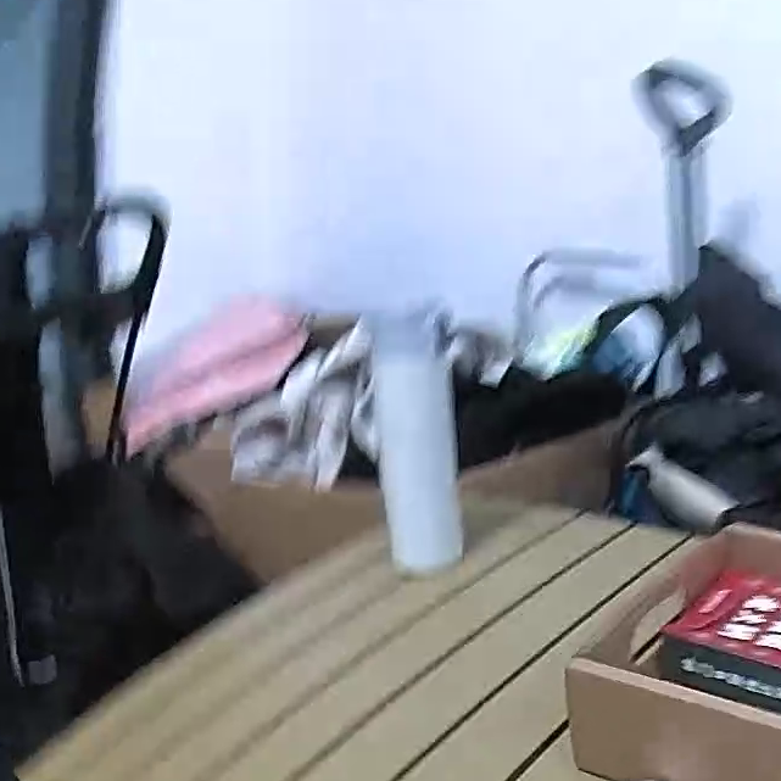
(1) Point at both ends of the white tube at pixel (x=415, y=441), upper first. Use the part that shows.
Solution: (x=407, y=311) and (x=430, y=571)
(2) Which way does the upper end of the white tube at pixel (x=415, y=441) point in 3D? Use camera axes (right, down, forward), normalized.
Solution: (-0.12, -0.97, -0.20)
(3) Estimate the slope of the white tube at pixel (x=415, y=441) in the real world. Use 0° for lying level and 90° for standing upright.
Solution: 89 deg
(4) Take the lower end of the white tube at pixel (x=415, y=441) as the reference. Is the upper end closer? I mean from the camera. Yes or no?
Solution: Yes
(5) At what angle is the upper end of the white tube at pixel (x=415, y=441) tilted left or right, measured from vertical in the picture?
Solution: 5 deg left
